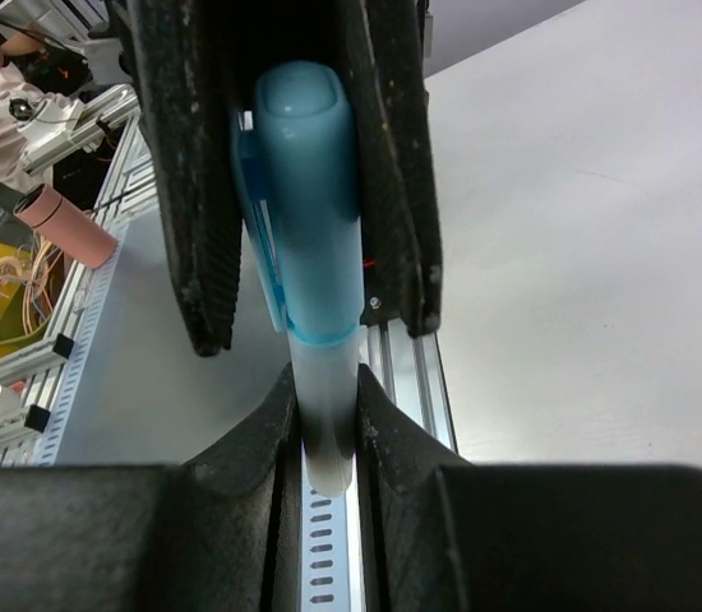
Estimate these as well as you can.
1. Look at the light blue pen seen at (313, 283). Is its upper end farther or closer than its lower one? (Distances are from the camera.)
Closer.
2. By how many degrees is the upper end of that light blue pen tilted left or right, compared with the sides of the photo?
Left by 7°.
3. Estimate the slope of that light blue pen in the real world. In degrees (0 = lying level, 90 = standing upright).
65°.
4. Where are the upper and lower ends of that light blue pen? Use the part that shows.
(284, 63) and (341, 494)
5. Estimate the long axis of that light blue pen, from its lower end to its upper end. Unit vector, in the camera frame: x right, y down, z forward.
(-0.04, -0.67, -0.74)
